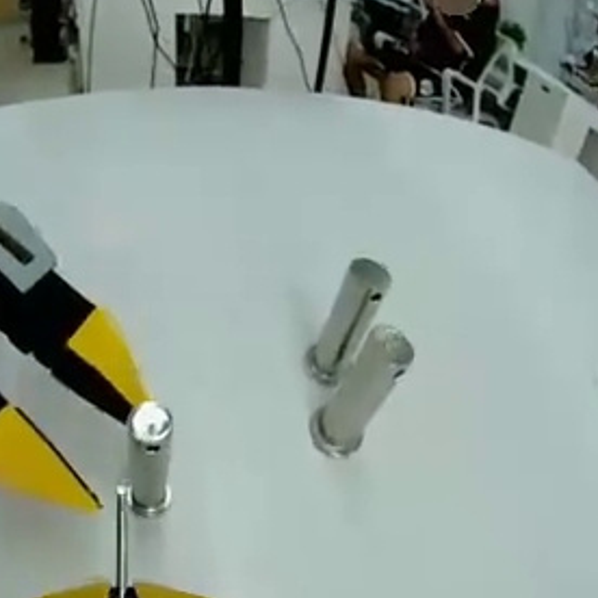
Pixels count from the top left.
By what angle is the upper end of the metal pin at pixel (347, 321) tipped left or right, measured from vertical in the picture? right by 27°
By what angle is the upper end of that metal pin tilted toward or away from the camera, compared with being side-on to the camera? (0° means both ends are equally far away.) toward by 41°
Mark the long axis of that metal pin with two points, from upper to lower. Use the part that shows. (376, 262) and (316, 379)
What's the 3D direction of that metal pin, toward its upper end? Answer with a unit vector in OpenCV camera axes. [0.29, -0.71, -0.65]
